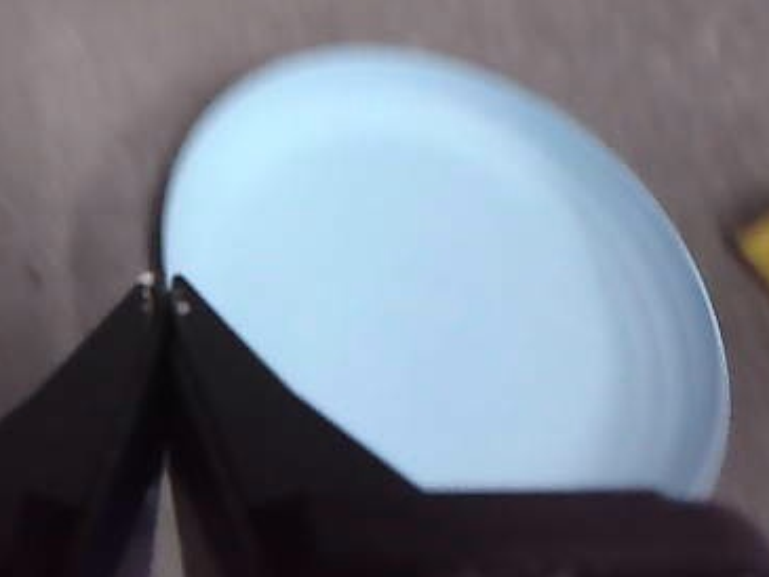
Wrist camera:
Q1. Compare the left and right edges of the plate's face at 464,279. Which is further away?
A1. the right edge

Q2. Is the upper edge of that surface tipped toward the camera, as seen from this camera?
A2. no

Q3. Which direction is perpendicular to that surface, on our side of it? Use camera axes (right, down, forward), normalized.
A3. (0.38, -0.43, -0.82)

